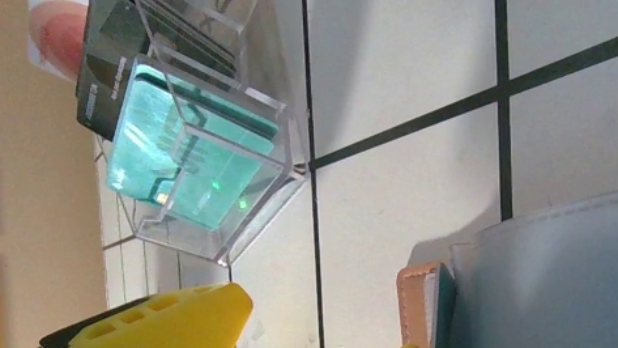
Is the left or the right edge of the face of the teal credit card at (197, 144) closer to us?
The right edge.
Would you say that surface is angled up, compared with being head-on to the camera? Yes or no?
No.
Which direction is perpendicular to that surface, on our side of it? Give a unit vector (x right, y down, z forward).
(-0.33, 0.71, -0.62)
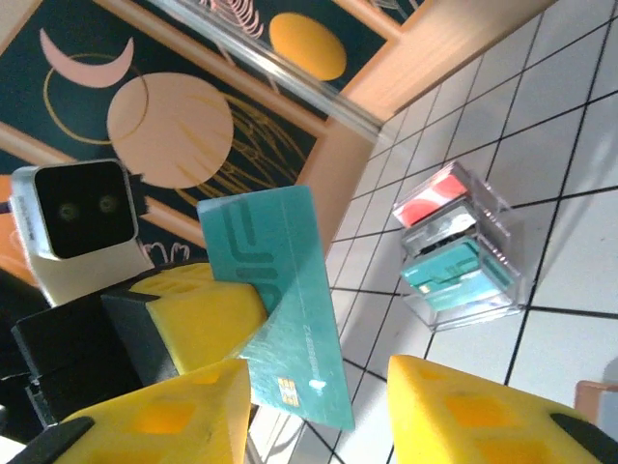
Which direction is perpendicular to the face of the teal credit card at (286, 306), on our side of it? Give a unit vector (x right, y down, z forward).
(-0.57, 0.23, -0.79)
